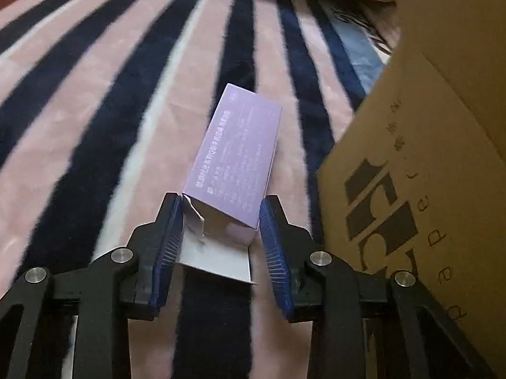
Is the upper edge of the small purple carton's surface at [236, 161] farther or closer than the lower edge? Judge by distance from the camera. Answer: Farther
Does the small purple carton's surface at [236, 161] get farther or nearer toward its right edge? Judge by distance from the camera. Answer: Farther
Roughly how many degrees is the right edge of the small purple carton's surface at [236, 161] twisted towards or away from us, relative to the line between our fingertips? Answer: Away by 18 degrees
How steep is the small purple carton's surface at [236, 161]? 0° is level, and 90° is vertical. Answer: 4 degrees
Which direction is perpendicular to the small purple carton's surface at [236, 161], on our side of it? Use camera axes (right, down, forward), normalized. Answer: [0.40, -0.48, -0.78]
